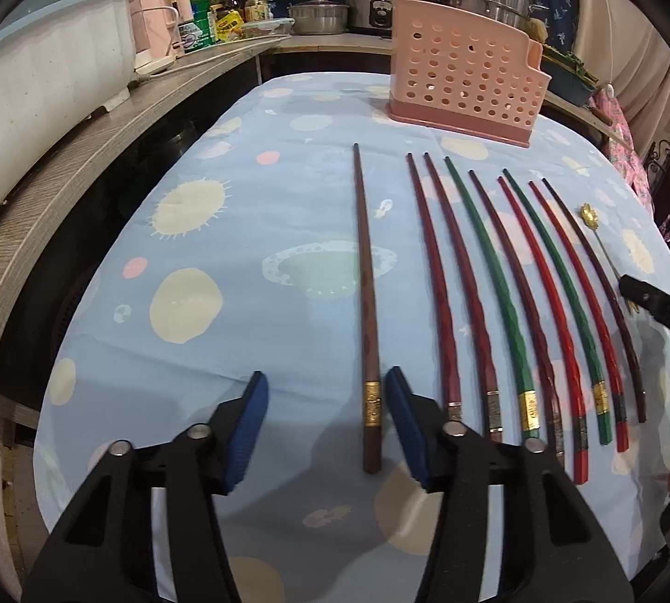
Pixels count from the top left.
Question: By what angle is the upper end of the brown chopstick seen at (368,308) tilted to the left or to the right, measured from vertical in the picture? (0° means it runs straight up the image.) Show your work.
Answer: Ends: upper (354,143); lower (371,473)
Result: Left by 3 degrees.

